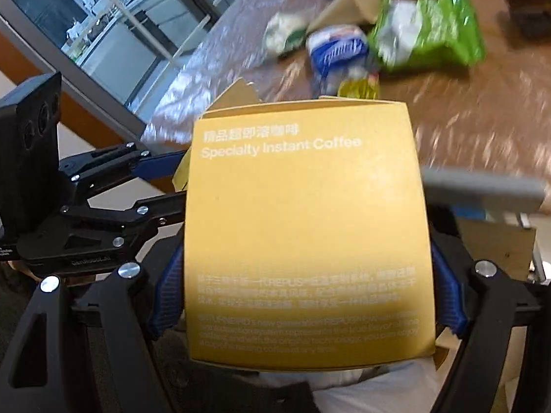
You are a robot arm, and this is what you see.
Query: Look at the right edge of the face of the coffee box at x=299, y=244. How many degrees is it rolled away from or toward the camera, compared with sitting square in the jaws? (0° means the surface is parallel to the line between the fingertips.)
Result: 4 degrees toward.
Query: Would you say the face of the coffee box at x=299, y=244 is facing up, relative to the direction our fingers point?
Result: Yes.
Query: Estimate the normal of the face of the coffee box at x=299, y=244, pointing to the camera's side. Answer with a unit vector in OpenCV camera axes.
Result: x=-0.17, y=-0.19, z=-0.97
